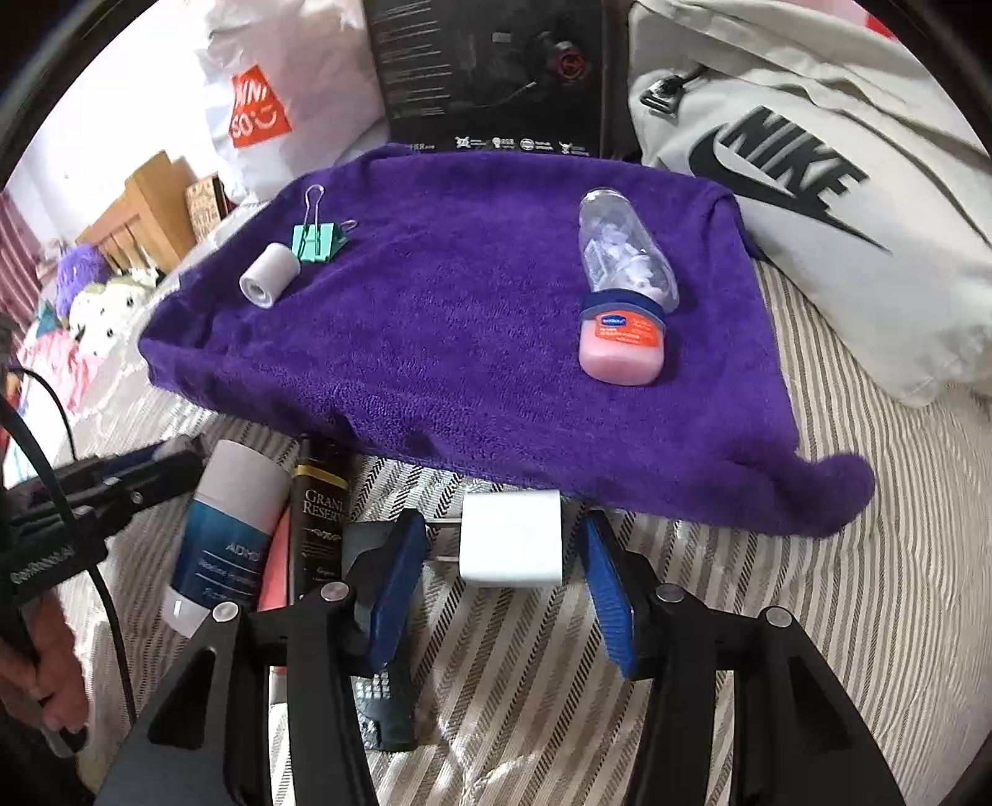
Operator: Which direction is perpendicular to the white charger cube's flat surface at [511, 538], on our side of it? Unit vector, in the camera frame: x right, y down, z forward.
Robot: [-0.14, -0.45, -0.88]
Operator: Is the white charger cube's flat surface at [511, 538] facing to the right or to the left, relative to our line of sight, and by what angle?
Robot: 6 degrees left
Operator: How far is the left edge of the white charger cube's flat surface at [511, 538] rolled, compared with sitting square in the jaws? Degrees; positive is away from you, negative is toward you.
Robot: 7
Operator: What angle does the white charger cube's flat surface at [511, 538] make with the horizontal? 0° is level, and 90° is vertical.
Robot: 6 degrees
